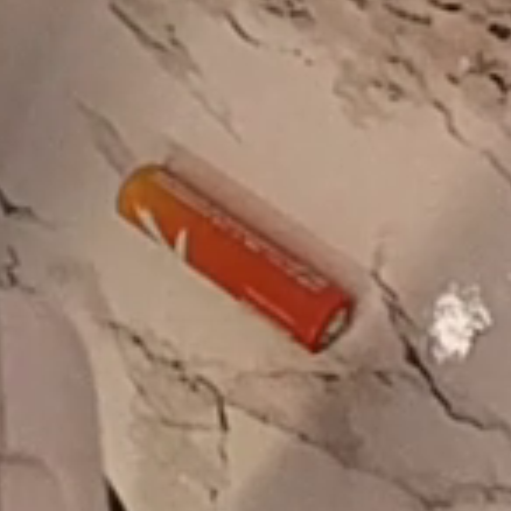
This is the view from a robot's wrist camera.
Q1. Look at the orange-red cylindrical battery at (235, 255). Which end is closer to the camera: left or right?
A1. right

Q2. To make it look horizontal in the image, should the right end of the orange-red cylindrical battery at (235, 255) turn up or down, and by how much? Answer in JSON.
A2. {"turn": "up", "degrees": 33}

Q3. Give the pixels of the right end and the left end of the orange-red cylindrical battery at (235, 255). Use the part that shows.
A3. (345, 327) and (125, 183)

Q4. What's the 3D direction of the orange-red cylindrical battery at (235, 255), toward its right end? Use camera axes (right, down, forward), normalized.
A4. (0.78, 0.51, -0.37)

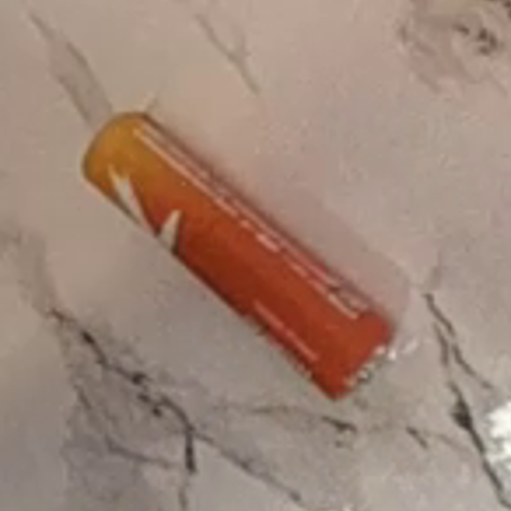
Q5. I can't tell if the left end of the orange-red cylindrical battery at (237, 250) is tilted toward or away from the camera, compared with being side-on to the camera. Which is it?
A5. away

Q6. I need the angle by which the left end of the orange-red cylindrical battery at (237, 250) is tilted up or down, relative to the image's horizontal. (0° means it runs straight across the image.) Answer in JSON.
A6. {"direction": "up", "degrees": 40}

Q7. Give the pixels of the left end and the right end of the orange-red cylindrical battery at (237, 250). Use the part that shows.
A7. (97, 136) and (375, 366)

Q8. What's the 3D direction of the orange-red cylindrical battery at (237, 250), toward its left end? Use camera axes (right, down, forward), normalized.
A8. (-0.75, -0.60, 0.26)

